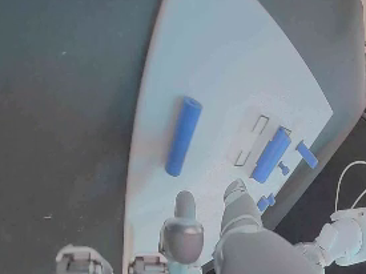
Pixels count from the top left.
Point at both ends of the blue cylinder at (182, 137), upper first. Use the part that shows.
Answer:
(195, 99) and (171, 175)
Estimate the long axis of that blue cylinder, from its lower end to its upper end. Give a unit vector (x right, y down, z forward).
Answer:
(0.32, -0.84, -0.43)
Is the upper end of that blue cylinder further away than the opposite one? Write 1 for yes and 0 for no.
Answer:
0
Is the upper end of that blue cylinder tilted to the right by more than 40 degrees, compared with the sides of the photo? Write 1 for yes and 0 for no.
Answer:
0
